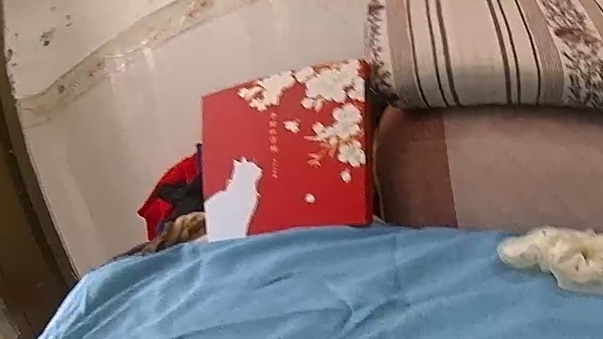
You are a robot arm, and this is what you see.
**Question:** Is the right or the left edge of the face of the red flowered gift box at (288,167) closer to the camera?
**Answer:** right

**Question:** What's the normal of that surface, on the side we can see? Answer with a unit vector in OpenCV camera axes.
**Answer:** x=-0.37, y=-0.08, z=-0.93

